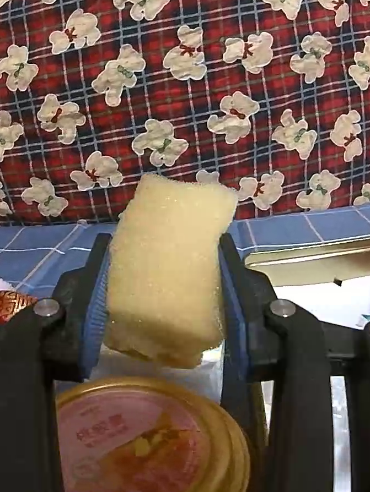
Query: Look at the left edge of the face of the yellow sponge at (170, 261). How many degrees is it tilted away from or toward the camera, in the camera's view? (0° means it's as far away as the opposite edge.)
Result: 2 deg toward
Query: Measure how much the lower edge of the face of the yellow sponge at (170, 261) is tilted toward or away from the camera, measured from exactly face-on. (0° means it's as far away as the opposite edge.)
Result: 26 deg toward
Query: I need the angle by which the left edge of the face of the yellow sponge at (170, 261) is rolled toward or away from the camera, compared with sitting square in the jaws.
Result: 0 deg
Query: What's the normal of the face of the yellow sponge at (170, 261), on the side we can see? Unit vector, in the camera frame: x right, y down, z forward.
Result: (0.07, -0.47, -0.88)
